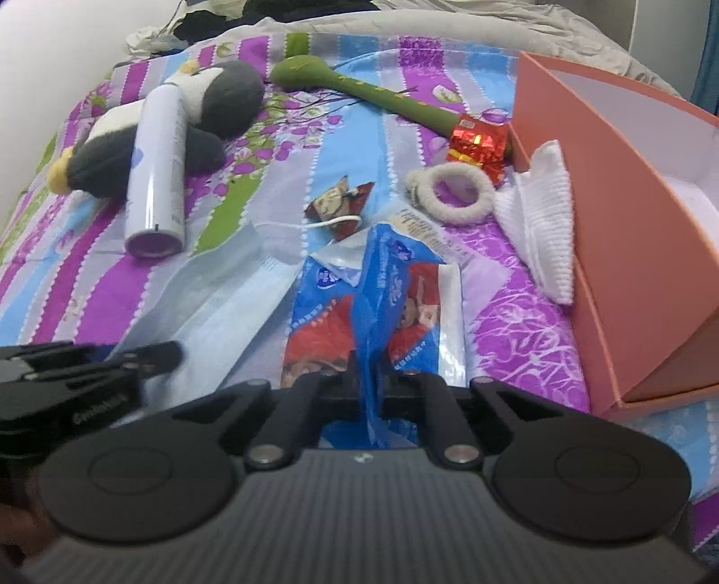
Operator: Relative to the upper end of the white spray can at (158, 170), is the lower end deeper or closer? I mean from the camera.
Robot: Closer
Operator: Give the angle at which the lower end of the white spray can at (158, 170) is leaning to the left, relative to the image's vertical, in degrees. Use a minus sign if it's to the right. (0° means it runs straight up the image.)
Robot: 3
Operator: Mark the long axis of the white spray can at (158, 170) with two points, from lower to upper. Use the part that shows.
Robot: (158, 258) and (167, 84)
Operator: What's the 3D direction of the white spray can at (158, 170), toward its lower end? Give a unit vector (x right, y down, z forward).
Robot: (0.28, 0.93, -0.23)
